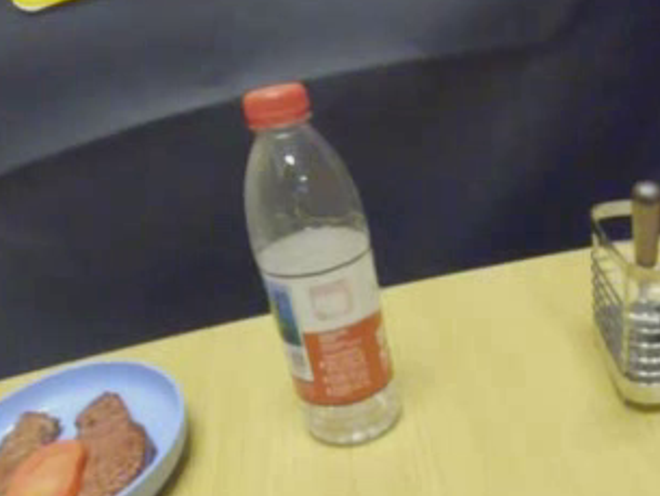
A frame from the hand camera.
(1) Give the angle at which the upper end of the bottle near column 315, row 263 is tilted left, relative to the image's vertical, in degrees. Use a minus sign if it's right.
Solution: 12
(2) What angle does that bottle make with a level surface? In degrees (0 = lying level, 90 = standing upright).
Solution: 82 degrees.
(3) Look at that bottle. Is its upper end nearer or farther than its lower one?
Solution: Nearer.
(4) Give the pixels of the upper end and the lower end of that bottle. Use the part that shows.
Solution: column 276, row 84 and column 352, row 443
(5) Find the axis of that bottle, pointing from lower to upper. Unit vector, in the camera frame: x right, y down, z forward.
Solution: [-0.16, -0.96, -0.24]
